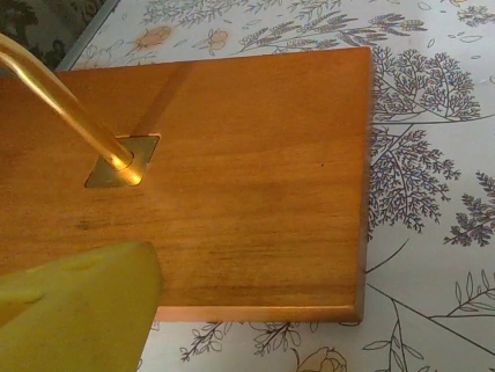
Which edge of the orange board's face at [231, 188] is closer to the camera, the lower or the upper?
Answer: the lower edge
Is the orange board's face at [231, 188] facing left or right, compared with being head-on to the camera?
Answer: left
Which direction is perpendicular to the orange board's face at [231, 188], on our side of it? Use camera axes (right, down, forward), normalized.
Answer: x=-0.35, y=-0.50, z=-0.79
